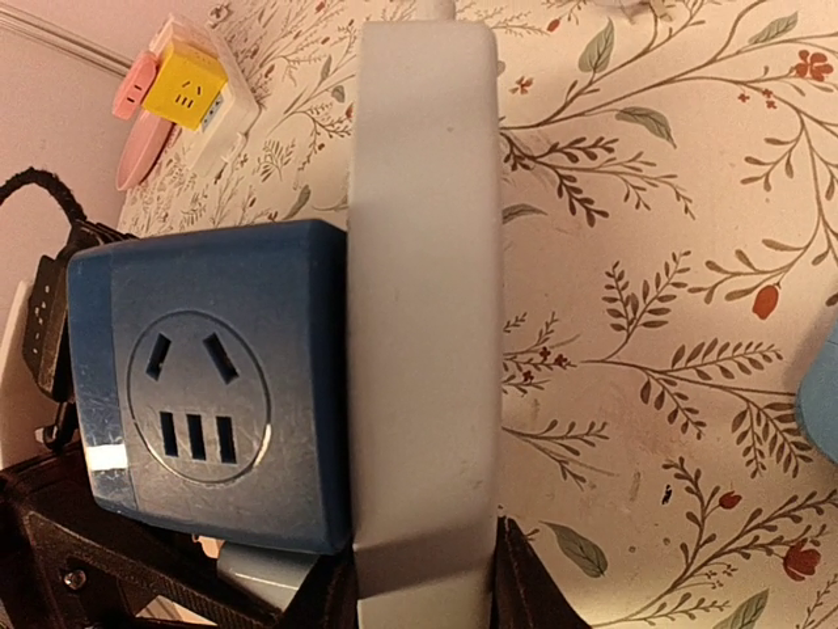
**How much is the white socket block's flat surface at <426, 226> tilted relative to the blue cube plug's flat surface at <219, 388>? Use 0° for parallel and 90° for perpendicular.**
3°

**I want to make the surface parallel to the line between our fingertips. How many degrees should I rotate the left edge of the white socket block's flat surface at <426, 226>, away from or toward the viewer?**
turn it 3° toward the viewer

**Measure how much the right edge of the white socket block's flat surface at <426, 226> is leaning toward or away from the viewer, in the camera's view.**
3° toward

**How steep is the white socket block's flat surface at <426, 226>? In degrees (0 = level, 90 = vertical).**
36°

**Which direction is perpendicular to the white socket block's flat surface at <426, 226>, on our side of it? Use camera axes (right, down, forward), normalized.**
x=-0.06, y=-0.01, z=-1.00

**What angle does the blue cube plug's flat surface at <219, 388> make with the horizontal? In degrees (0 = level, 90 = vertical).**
36°

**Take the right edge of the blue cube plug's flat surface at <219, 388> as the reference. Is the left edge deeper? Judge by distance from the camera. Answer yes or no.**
yes

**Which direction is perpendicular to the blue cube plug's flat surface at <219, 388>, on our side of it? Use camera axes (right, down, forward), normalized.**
x=-0.08, y=0.04, z=-1.00

